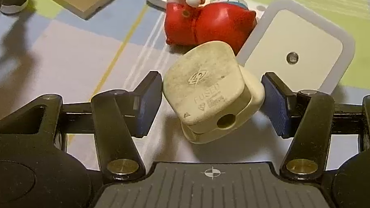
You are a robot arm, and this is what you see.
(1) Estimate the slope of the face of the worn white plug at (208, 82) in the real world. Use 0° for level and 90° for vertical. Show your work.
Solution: Normal (right, down, forward): x=-0.41, y=-0.43, z=-0.80
Up: x=0.05, y=-0.54, z=-0.84
Result: 27 degrees
